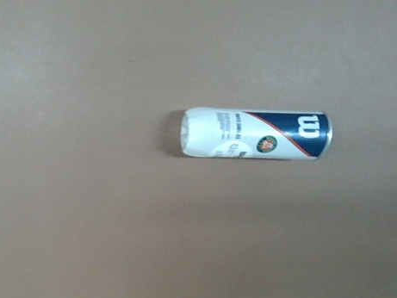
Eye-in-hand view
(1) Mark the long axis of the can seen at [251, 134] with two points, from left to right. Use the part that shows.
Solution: [180, 133] and [331, 136]
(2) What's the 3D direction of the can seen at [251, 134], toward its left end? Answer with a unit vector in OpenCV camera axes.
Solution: x=-0.98, y=-0.04, z=-0.21
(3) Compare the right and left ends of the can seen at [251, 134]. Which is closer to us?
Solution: Left.
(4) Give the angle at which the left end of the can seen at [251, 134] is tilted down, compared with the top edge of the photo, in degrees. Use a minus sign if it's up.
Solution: -1
